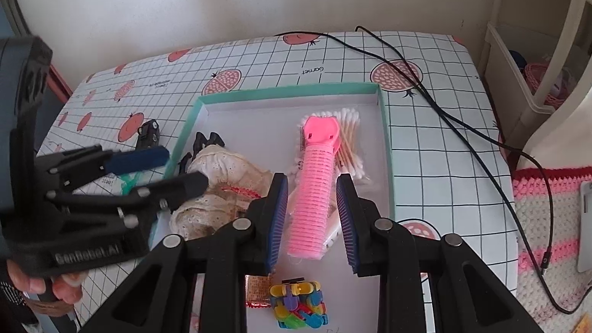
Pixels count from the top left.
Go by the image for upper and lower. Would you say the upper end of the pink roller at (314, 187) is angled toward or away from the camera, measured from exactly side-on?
Away.
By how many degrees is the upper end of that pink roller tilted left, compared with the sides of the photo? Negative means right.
-9
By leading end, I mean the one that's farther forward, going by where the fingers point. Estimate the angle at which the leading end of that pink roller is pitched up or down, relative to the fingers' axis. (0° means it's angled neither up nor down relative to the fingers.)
40° up.
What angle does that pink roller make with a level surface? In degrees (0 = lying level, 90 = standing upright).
2°.
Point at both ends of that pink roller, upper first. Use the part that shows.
(325, 116) and (302, 258)
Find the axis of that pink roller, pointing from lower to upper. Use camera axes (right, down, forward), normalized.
[0.18, -0.90, 0.39]
